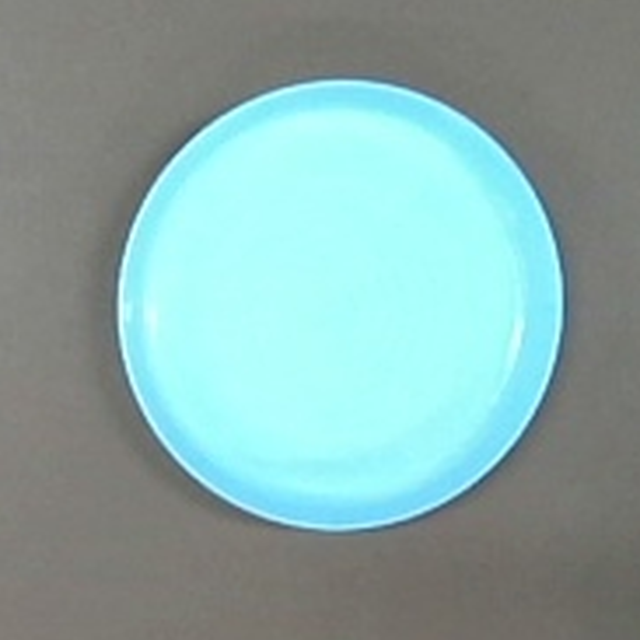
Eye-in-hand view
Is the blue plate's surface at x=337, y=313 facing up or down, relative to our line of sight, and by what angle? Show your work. Normal (right, down, forward): [0.10, -0.02, -1.00]
Result: 2° up
